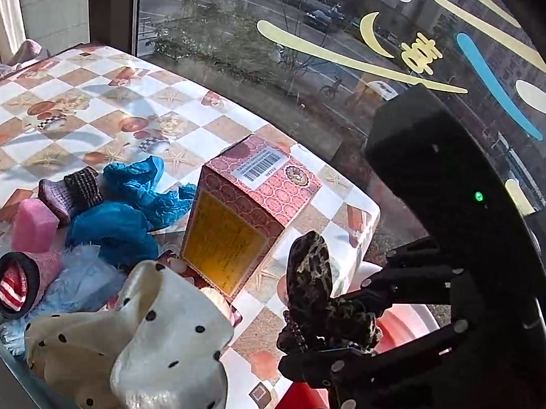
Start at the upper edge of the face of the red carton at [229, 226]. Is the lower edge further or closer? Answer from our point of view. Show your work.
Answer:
Normal (right, down, forward): x=-0.49, y=0.46, z=-0.74
Result: Further
